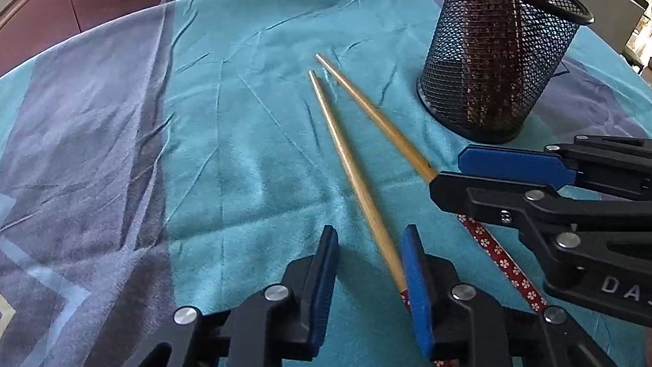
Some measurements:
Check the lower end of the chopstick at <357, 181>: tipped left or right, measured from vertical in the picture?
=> Right.
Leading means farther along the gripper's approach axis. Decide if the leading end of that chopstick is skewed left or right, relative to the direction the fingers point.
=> Left.
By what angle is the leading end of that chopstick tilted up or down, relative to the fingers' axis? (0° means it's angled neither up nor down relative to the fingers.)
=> 39 degrees up.
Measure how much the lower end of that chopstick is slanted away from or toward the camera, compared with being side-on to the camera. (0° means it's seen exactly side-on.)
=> 34 degrees toward the camera.
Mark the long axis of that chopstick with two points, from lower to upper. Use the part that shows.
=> <406, 291> and <310, 71>
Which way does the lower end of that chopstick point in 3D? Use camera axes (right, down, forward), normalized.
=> x=0.30, y=0.81, z=-0.51
